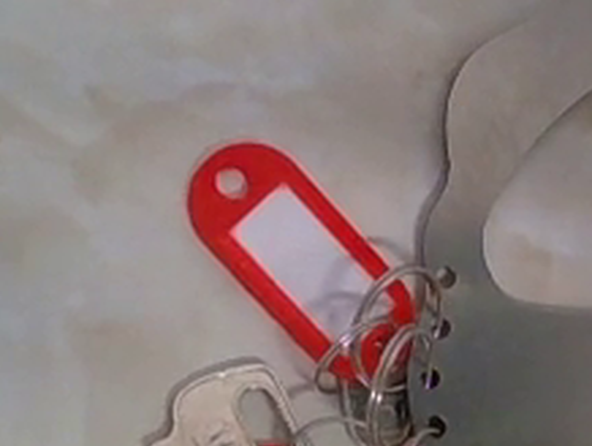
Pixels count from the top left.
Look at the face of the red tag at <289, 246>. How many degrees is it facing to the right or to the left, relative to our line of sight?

21 degrees right

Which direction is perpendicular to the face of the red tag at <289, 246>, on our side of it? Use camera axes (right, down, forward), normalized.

(0.37, -0.20, -0.91)

